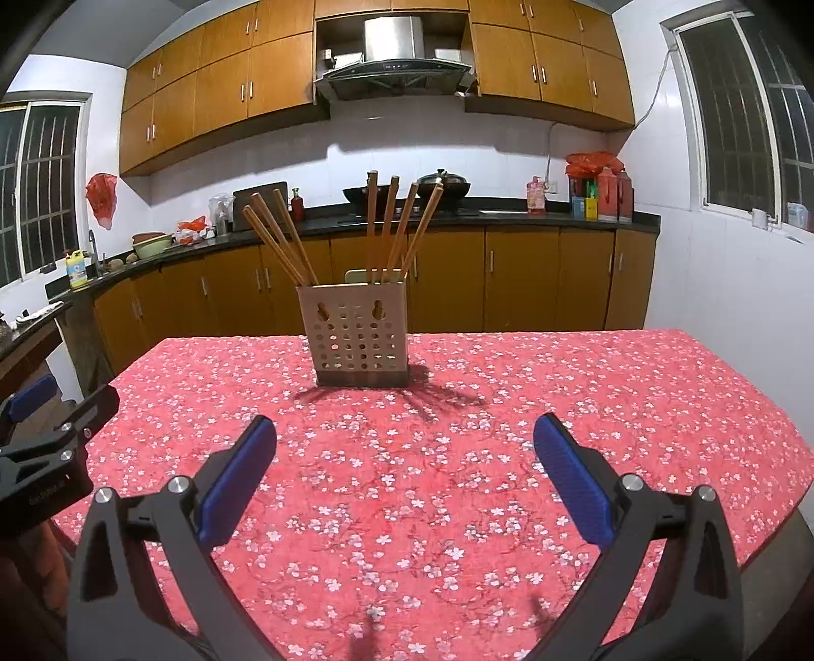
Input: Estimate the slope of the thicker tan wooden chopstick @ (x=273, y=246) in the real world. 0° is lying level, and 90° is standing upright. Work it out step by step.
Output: Ends: upper (x=244, y=206); lower (x=303, y=286)
Axis, lower to upper (right, down, forward): x=-0.45, y=-0.69, z=-0.57
Up: x=-0.04, y=-0.91, z=-0.41
Result: 61°
